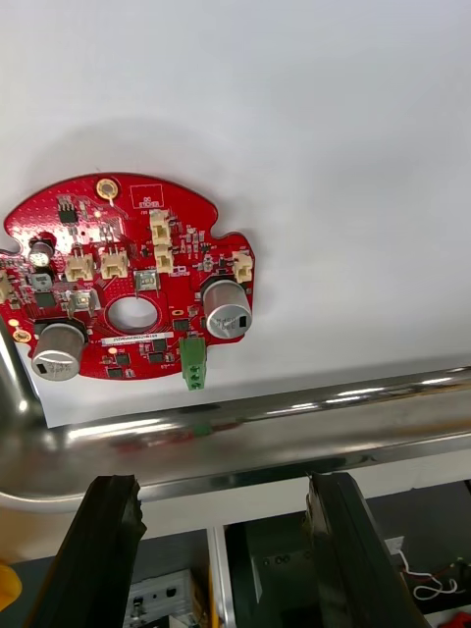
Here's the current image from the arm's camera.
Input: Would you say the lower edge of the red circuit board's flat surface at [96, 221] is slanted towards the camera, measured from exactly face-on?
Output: Nope.
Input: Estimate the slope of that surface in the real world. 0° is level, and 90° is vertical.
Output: 9°.
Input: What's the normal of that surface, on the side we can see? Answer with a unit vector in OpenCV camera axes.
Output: [0.17, 0.65, -0.74]
